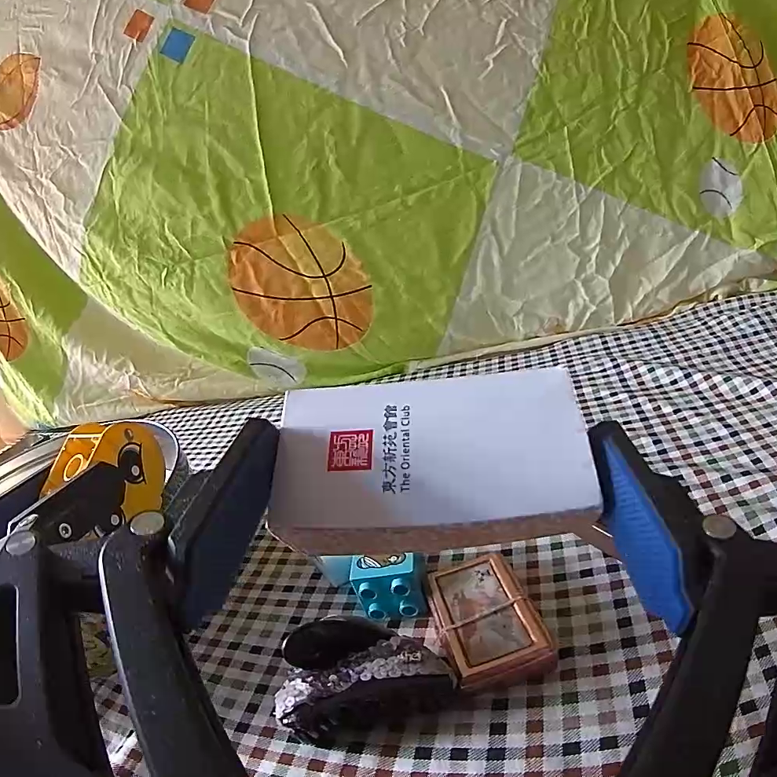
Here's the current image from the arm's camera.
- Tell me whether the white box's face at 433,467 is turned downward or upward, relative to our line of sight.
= upward
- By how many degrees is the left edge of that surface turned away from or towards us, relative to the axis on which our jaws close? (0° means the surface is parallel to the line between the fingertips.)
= 8° away from us
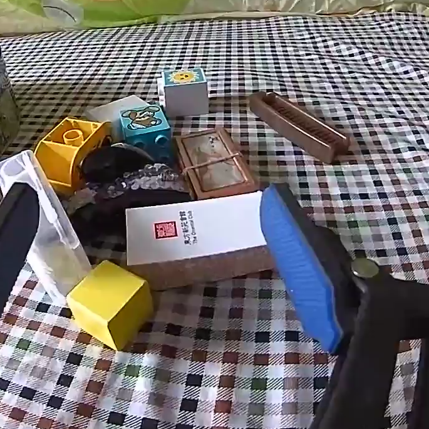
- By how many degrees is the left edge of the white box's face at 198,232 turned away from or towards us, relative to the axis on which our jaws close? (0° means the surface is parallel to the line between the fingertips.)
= 6° away from us
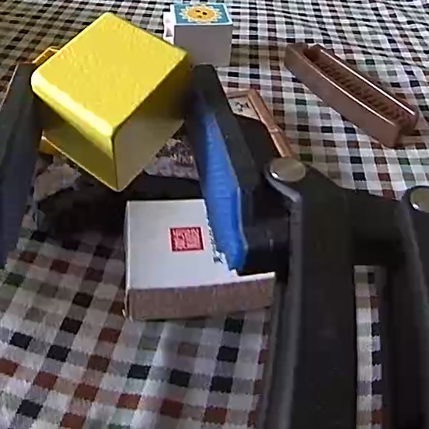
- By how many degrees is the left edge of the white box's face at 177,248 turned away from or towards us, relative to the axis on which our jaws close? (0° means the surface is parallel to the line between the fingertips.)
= 1° away from us
